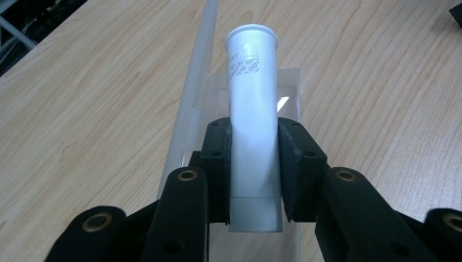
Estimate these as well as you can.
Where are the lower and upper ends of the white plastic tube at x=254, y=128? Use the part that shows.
x=256, y=232 and x=252, y=24

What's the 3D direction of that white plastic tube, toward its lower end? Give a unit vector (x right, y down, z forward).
[-0.01, 0.96, -0.29]

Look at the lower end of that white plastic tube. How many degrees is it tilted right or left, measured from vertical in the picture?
right by 1 degree

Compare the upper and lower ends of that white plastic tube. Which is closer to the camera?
lower

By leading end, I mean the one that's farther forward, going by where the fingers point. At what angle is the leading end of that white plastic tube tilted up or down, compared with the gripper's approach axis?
up by 55 degrees

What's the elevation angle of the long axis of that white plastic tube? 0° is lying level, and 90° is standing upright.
9 degrees

